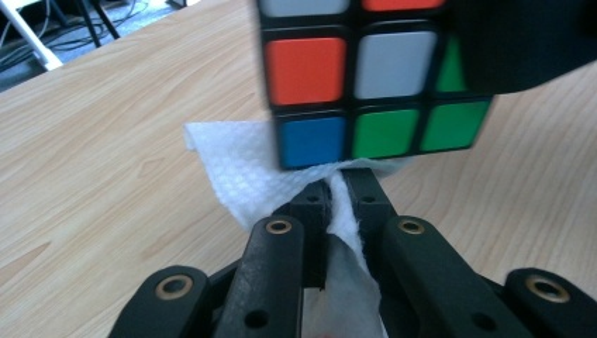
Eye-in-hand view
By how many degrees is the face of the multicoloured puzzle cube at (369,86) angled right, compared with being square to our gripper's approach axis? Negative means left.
7
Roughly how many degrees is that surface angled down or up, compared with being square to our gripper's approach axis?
Down by 26°
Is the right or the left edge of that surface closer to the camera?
The left edge
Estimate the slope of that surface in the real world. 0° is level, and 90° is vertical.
81°
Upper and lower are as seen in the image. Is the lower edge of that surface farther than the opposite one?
Yes
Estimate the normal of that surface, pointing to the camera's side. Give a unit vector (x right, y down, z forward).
(0.11, 0.68, -0.72)
